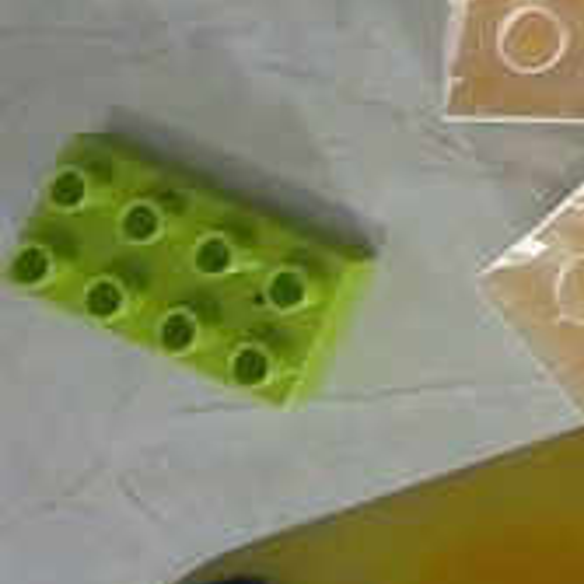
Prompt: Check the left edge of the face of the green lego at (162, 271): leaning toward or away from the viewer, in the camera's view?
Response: Away from the viewer

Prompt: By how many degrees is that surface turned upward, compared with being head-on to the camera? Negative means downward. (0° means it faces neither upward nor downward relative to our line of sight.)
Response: -7

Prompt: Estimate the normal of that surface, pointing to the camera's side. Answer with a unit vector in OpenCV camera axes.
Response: [-0.49, 0.12, -0.87]

